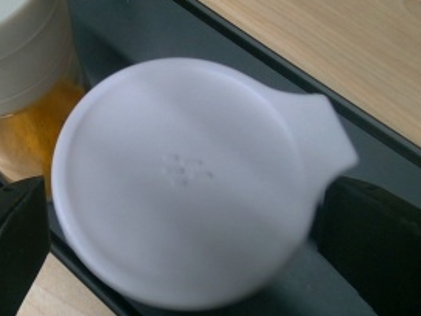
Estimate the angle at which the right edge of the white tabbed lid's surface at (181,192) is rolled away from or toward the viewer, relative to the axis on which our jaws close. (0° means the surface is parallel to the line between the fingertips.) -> away by 1 deg
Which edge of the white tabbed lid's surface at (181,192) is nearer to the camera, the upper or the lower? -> lower
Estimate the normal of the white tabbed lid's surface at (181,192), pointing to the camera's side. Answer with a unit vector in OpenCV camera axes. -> [0.19, -0.36, -0.91]
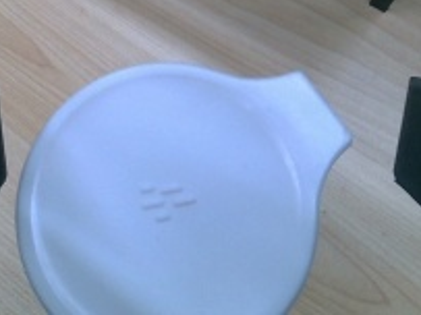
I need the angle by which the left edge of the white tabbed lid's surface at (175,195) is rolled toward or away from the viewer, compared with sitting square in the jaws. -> away by 4 deg
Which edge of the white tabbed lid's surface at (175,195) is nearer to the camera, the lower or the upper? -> lower
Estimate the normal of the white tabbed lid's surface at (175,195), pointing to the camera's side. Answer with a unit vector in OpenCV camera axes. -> [0.06, -0.23, -0.97]
